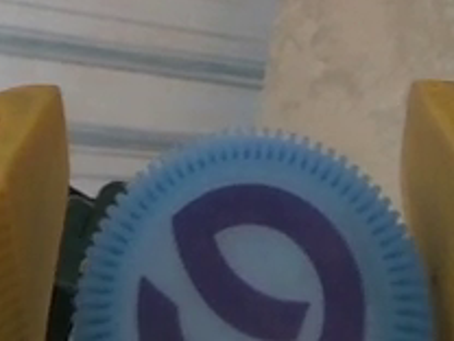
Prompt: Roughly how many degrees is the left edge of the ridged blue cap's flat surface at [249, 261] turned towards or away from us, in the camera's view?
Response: towards by 6 degrees

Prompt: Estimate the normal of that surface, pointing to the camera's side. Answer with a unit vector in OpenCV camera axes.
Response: (0.07, -0.05, -1.00)

